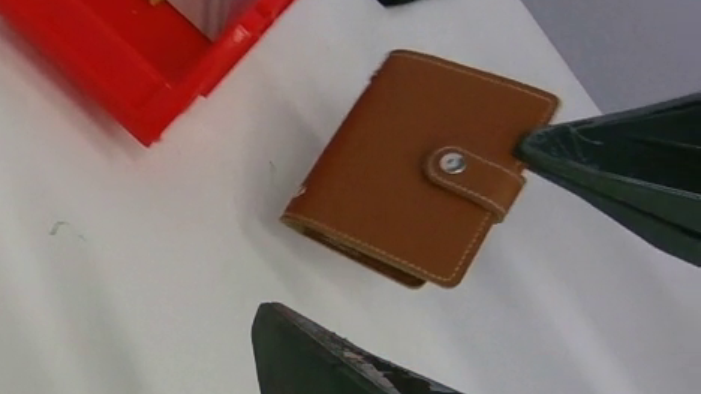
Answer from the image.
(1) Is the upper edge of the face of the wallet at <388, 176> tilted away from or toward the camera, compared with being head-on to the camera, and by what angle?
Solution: 25 degrees away.
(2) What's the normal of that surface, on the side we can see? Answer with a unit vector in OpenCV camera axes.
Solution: x=0.04, y=-0.40, z=-0.92
